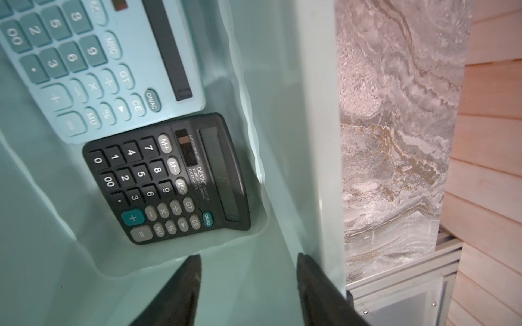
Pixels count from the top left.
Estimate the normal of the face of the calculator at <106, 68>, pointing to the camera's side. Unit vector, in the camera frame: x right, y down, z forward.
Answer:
(0.05, 0.39, -0.92)
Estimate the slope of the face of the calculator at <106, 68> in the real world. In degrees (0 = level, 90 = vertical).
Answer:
10°
